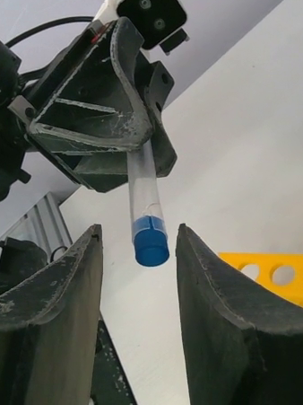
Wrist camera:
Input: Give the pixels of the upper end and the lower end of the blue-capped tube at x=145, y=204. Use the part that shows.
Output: x=138, y=142 and x=152, y=266
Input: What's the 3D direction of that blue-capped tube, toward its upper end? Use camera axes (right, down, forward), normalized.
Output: x=-0.09, y=-0.67, z=0.74
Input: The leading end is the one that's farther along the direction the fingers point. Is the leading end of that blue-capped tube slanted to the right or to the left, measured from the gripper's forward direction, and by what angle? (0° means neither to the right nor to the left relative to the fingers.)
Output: left by 4 degrees
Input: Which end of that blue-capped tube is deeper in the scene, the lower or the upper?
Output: upper
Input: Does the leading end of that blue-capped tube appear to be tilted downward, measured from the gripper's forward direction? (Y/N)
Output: Y
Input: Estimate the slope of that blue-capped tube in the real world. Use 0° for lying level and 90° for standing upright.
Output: 4 degrees
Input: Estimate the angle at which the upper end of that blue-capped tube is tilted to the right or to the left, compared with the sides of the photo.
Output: left by 6 degrees
